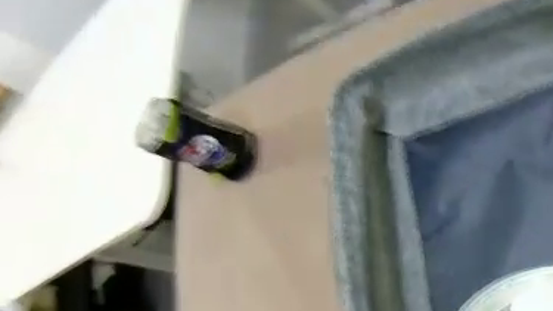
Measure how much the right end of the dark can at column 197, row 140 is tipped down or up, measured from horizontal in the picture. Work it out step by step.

Ends: right column 254, row 162; left column 140, row 117
Result: 21 deg down.

